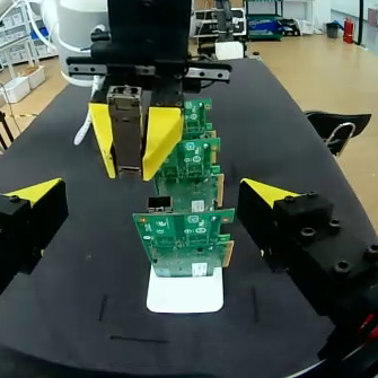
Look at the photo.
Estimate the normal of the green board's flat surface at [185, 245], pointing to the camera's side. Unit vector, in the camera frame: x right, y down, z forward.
(0.02, 0.74, -0.67)
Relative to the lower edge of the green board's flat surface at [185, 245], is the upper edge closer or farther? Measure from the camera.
Closer
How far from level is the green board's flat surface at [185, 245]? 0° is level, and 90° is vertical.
89°
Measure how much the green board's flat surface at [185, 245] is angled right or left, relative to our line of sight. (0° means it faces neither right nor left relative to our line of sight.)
0°
